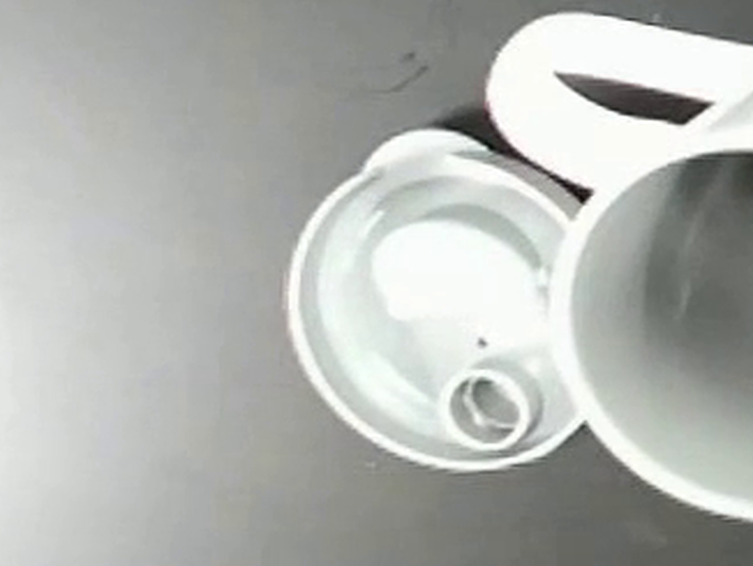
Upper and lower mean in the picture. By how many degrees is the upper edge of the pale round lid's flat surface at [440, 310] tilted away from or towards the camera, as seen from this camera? towards by 23°
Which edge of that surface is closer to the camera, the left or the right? right
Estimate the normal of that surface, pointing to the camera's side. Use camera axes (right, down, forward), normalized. (-0.46, 0.34, -0.82)
